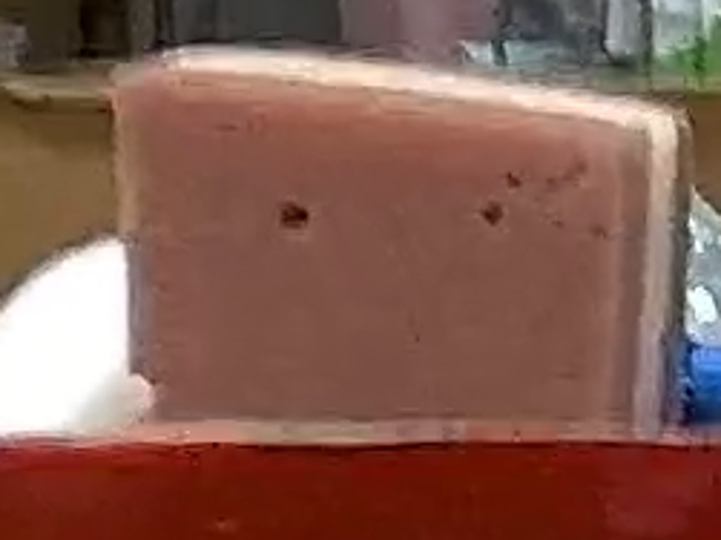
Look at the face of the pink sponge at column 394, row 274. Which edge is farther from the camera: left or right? The left edge.
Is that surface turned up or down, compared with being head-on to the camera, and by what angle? 8 deg down.
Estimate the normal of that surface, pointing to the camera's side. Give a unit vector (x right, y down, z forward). [-0.44, 0.13, -0.89]
